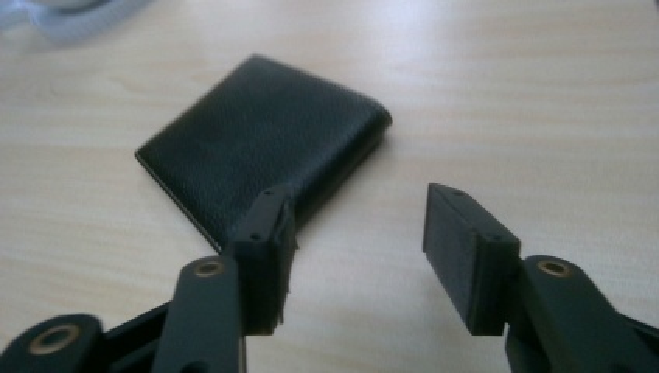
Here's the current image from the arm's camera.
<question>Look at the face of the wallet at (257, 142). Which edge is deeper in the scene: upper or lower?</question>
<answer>Upper.</answer>
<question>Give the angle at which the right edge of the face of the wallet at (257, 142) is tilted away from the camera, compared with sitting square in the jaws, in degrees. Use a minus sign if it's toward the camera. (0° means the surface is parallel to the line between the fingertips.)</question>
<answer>-15</answer>
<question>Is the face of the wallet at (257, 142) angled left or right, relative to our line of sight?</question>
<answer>Left.</answer>
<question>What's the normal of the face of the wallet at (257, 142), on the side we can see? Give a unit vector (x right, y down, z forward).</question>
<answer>[-0.25, -0.47, -0.84]</answer>
